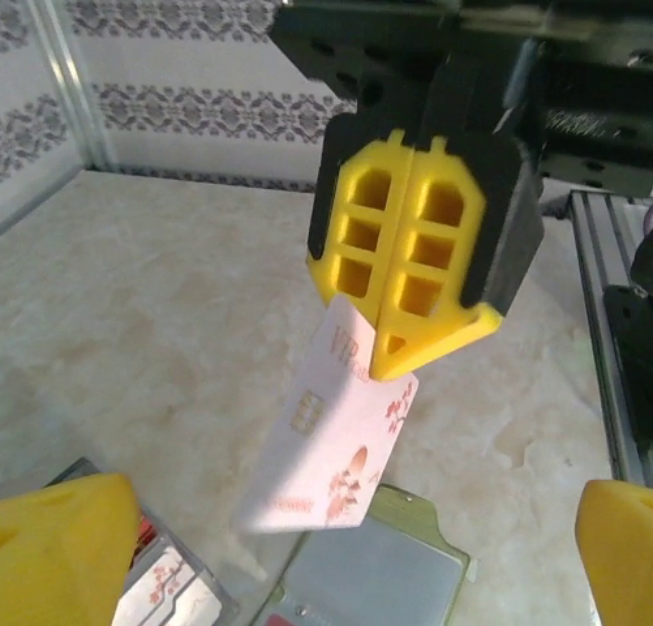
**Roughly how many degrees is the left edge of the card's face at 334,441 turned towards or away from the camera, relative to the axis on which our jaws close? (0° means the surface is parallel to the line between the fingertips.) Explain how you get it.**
Normal (right, down, forward): (0.83, 0.29, -0.48)
Line between the fingertips: (1.00, 0.01, -0.06)
Result: 59 deg towards the camera

